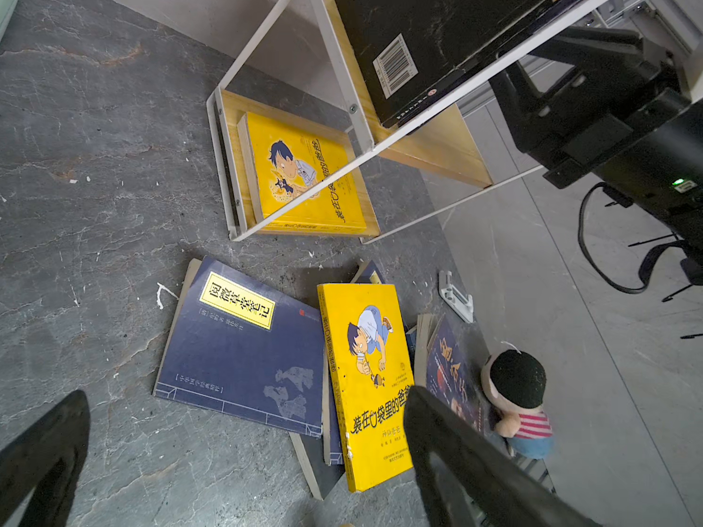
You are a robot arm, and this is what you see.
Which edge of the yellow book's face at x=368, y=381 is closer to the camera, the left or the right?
left
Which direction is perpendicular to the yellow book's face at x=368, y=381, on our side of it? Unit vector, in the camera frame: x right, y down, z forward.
(0.74, -0.25, -0.62)
